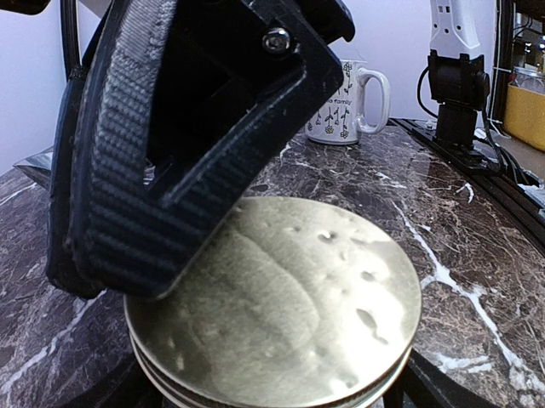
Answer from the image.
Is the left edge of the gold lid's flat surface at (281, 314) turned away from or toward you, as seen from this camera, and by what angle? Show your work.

Normal (right, down, forward): [0.01, -0.88, -0.47]
Result: Toward me by 2°.

